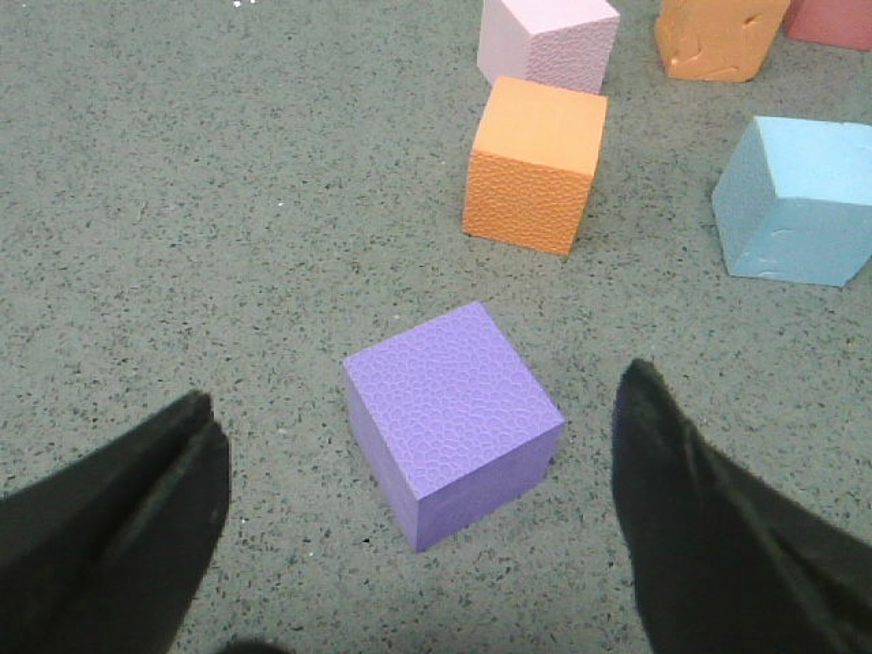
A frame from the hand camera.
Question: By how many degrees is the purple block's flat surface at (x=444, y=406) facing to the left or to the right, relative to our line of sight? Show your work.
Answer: Normal (right, down, forward): (0.04, -0.56, -0.83)
Result: right by 3°

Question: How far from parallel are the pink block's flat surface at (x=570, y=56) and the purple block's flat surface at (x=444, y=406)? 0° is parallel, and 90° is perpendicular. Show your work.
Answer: Normal (right, down, forward): (0.39, 0.76, -0.52)
Other normal: (0.04, -0.56, -0.83)
Result: 89°

